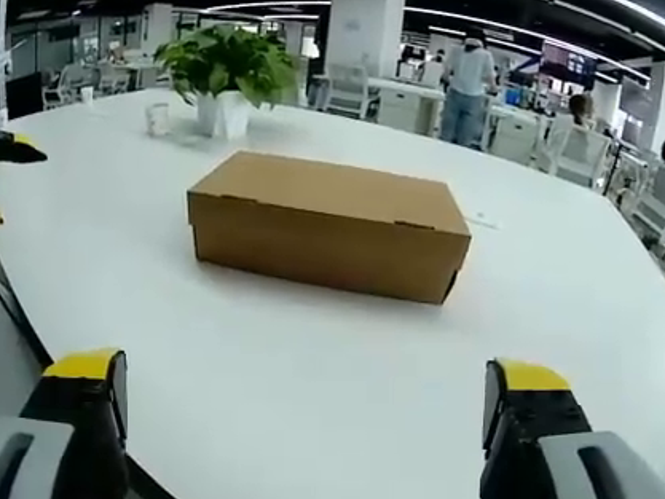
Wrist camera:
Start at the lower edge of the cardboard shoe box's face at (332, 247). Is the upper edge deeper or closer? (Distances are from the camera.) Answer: closer
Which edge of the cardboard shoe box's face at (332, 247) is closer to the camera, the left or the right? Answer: the right edge
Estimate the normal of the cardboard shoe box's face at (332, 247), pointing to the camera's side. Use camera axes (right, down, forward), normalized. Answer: x=-0.13, y=0.53, z=-0.83
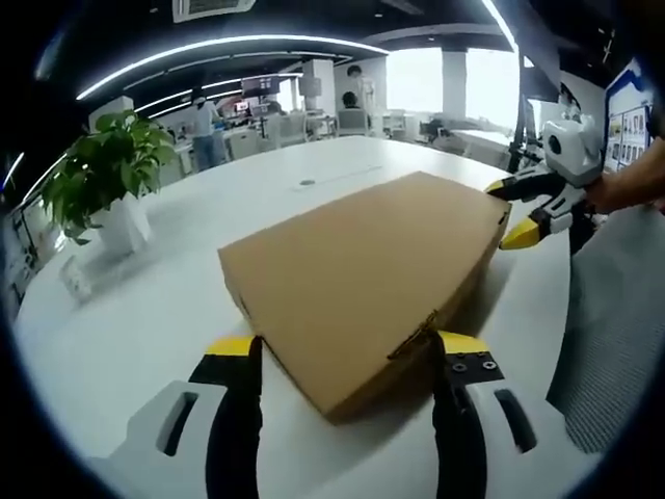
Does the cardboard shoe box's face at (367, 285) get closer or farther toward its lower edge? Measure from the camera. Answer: closer
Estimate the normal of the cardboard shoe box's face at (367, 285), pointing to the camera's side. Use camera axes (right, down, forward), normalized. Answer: x=-0.04, y=-0.78, z=-0.62
